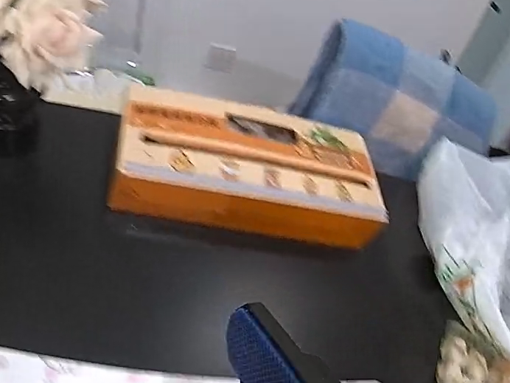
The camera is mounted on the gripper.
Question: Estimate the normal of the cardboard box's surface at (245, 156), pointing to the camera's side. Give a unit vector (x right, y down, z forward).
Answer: (0.39, -0.57, -0.72)

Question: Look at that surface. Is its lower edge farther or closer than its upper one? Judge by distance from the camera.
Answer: Closer

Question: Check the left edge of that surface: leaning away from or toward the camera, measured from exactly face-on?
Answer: Toward the camera

